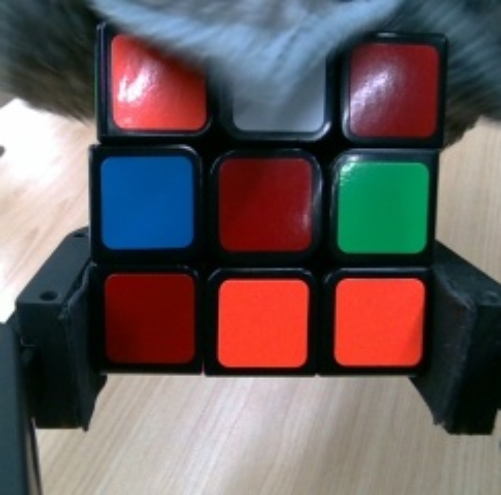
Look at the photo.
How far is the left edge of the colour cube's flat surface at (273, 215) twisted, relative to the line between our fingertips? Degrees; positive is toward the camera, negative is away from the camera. -1
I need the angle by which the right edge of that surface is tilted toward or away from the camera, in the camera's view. 9° away
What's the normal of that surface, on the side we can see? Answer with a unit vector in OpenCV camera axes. x=0.10, y=0.10, z=-0.99
